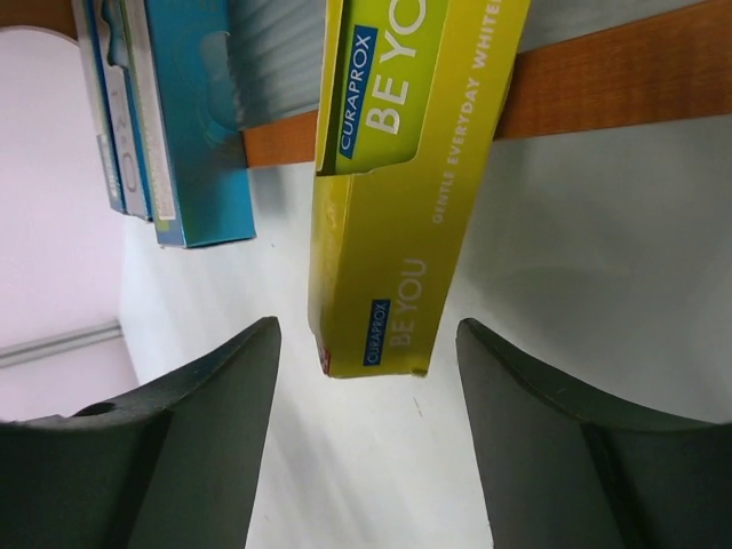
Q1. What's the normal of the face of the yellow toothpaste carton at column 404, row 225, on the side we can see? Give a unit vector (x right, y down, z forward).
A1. [0.15, 0.42, -0.89]

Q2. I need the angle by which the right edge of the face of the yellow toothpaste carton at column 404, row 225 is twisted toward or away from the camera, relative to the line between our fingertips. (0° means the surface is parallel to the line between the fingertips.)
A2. Away from the camera by 10 degrees

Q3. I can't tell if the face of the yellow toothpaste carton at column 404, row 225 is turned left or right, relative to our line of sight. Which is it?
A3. Right

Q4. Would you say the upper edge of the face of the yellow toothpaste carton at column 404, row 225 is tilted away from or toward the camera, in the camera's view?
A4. Toward the camera

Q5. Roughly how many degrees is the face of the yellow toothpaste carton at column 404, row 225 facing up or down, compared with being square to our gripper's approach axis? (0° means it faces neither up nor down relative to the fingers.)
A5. Up by 25 degrees

